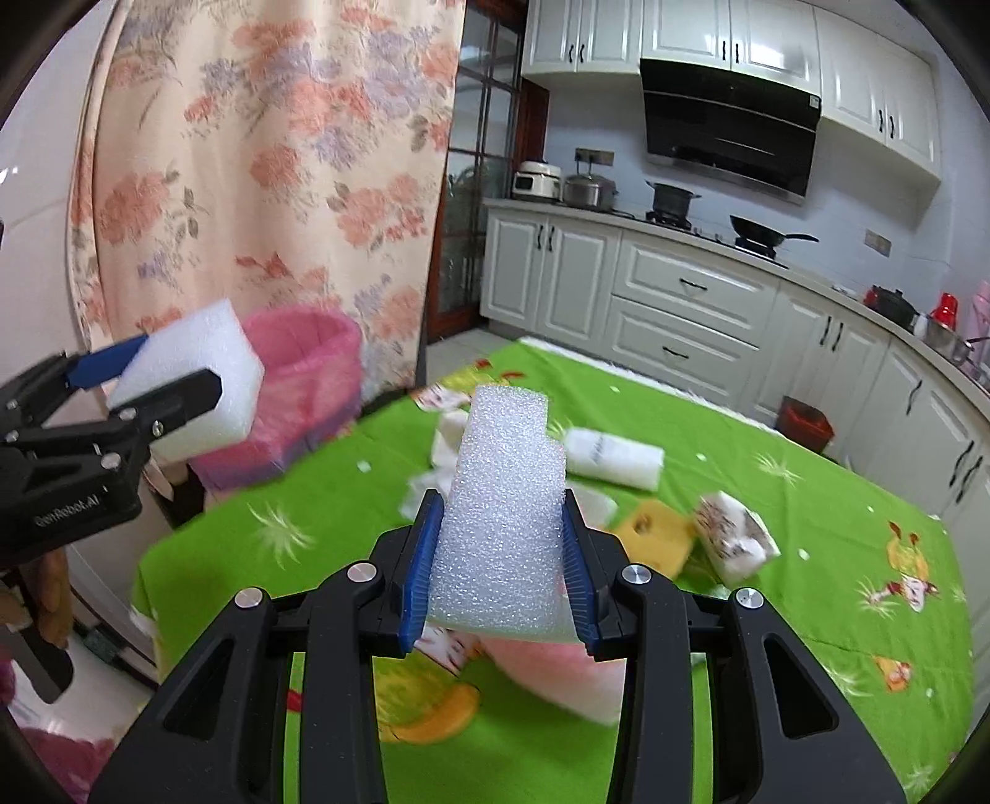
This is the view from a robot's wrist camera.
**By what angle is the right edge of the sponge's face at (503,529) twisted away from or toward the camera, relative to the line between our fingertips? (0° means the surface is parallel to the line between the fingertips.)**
5 deg away

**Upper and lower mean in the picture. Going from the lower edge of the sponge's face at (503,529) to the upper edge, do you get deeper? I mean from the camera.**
yes

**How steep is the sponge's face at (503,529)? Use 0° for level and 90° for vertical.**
21 deg

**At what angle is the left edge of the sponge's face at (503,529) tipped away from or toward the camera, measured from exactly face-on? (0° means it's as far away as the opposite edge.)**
6 deg toward

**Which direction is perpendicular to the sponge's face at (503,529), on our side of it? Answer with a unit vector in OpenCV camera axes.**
x=0.08, y=-0.60, z=-0.80

